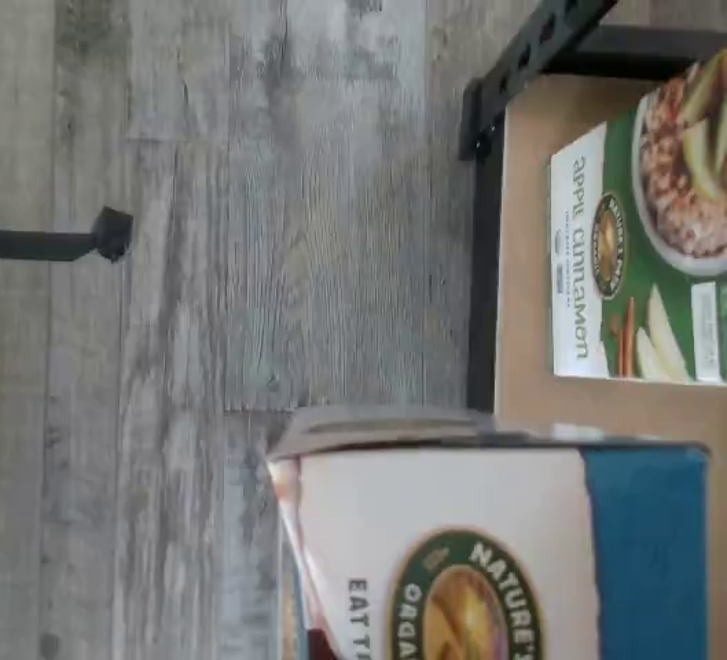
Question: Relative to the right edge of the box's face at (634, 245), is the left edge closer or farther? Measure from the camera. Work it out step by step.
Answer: Normal (right, down, forward): (-0.99, 0.02, -0.15)
Result: farther

